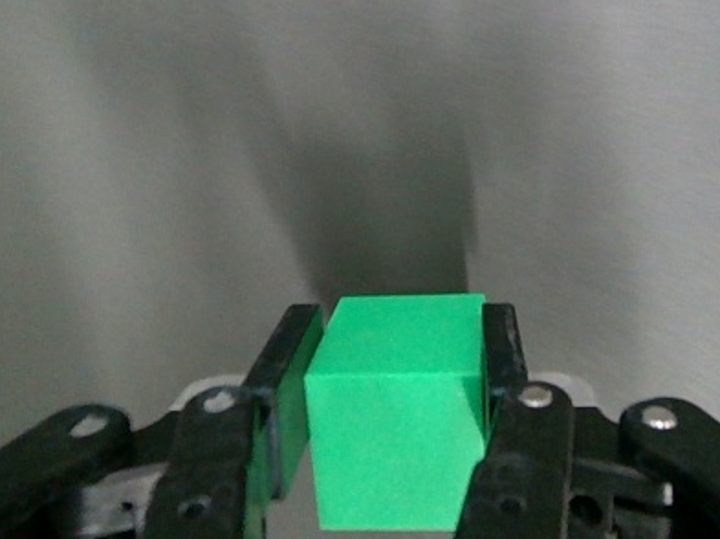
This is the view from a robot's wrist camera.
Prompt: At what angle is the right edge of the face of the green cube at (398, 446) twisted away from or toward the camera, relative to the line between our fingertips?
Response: 2° toward

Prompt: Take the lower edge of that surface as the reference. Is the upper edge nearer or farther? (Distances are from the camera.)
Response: nearer

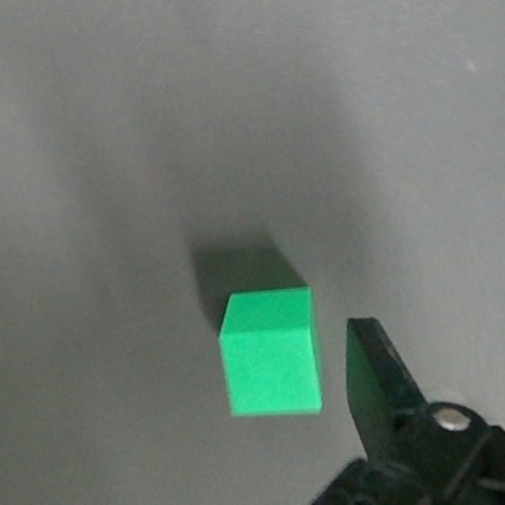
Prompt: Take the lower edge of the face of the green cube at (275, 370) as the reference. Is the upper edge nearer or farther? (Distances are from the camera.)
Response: nearer

